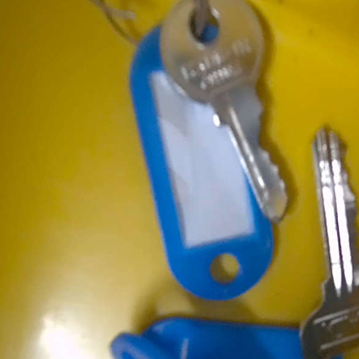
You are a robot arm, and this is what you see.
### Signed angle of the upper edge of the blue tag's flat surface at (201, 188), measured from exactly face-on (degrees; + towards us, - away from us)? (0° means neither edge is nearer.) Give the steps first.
Normal (right, down, forward): x=-0.04, y=0.10, z=-0.99
Result: 7

